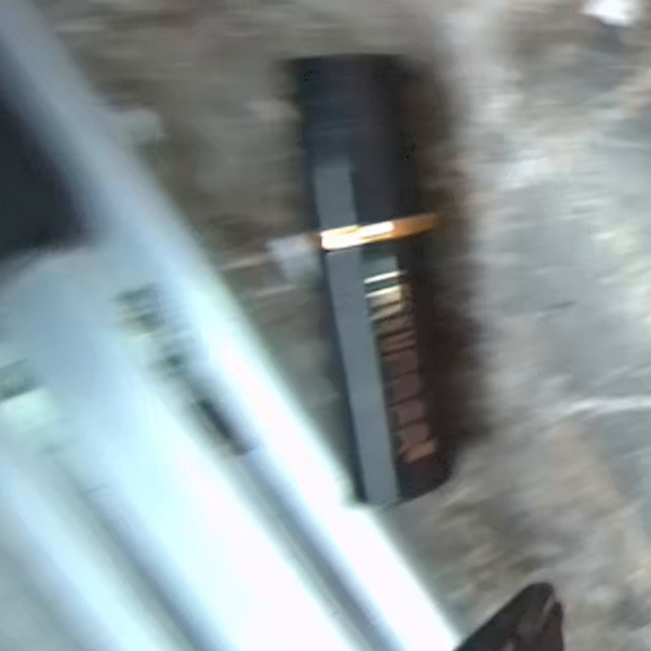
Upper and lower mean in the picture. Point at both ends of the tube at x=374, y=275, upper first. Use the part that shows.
x=340, y=55 and x=409, y=498
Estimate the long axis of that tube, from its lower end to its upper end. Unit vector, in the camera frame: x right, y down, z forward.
(-0.19, -0.96, -0.20)
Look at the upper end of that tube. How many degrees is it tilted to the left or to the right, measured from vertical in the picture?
to the left by 9°
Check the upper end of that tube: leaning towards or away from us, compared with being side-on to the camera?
towards us
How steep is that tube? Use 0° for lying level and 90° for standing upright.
1°
